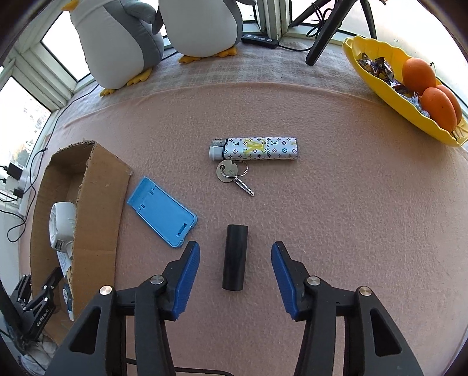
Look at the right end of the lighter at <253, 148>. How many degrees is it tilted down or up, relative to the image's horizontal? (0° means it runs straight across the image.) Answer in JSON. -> {"direction": "none", "degrees": 0}
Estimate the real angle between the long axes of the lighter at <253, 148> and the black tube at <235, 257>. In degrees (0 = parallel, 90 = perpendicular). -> 90 degrees.
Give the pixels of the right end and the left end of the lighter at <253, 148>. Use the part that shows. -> <298, 149> and <209, 149>
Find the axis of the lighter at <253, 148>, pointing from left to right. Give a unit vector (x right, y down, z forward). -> [0.98, 0.02, -0.19]
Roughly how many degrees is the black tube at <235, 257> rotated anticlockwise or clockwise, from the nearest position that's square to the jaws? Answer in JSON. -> {"direction": "clockwise", "degrees": 5}
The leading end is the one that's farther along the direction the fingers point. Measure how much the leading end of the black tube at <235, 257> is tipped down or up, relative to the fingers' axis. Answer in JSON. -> {"direction": "up", "degrees": 61}
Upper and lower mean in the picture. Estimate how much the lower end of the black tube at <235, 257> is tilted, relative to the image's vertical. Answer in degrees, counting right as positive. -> -4
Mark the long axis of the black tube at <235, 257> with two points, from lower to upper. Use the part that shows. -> <232, 290> and <237, 224>
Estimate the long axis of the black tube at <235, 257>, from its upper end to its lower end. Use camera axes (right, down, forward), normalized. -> [-0.07, 0.95, -0.30]
